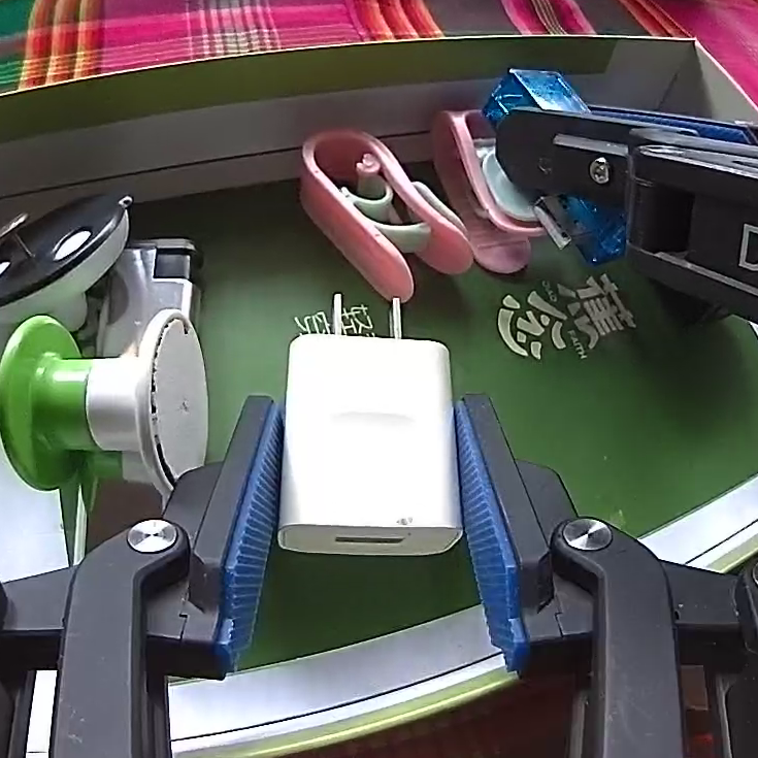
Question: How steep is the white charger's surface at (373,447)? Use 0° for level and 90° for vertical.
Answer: 2°

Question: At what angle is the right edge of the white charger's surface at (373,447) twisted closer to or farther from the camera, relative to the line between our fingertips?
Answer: farther by 5°

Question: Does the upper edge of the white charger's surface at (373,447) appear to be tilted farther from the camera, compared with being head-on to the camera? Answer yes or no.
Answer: yes

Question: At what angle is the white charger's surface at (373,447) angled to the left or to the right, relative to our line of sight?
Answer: right by 7°

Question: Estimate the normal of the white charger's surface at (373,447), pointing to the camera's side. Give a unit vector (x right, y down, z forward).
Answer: [0.12, -0.48, -0.87]

